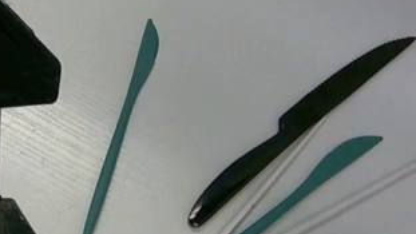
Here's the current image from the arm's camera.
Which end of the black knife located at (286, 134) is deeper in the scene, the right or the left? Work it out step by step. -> Ends: right (404, 30); left (186, 221)
Axis, left to right (right, down, forward): x=0.67, y=-0.62, z=0.40
Result: Right
